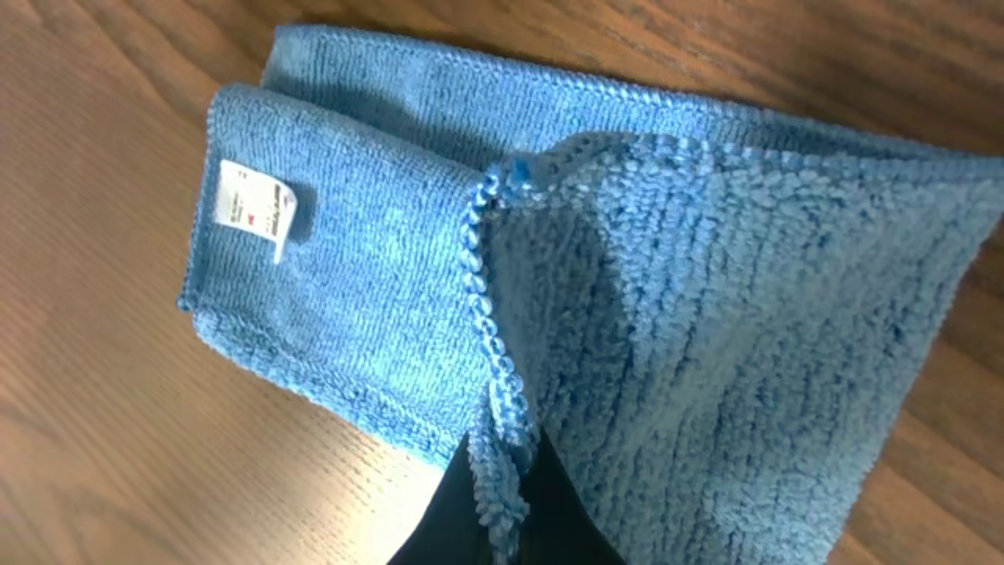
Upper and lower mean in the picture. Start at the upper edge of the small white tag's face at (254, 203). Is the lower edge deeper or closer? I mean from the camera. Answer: deeper
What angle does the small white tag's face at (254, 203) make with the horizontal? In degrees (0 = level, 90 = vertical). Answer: 7 deg
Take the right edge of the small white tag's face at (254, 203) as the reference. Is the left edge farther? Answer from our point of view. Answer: yep
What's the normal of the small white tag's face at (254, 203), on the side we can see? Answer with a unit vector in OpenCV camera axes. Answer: x=-0.26, y=0.24, z=-0.94
